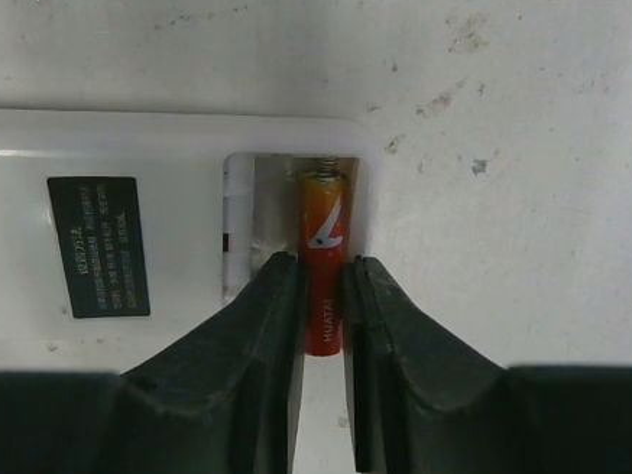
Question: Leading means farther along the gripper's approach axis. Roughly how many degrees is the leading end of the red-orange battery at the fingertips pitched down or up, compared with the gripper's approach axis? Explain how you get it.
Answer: Ends: upper (324, 158); lower (323, 356)
Axis, lower to upper (right, down, forward): [0.00, -0.90, -0.43]
Fingers: [0.02, -0.81, 0.59]
Result: Up by 61 degrees.

